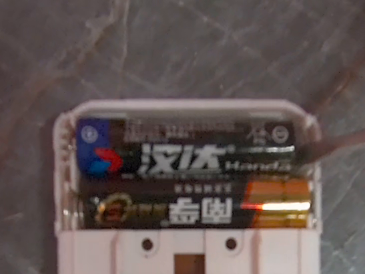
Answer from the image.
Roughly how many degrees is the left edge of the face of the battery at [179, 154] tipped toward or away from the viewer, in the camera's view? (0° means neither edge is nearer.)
1° toward
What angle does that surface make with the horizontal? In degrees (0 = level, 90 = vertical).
3°
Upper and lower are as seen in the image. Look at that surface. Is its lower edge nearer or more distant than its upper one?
Nearer
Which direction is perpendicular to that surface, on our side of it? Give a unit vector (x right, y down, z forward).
(0.03, -0.35, -0.94)
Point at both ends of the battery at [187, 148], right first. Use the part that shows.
[298, 145] and [76, 152]
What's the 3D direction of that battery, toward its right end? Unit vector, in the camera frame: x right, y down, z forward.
(1.00, -0.03, 0.04)
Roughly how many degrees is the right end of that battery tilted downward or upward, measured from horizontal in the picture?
2° up
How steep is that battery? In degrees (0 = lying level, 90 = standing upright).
2°
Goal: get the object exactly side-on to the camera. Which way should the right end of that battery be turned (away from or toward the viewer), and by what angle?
Turn it 3° toward the viewer
